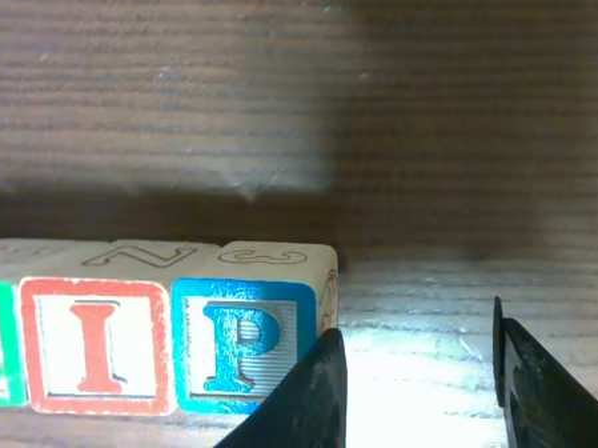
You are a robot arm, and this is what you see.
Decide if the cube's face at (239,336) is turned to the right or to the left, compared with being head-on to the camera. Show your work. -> Normal (right, down, forward): [-0.23, 0.19, -0.95]
Result: To the left
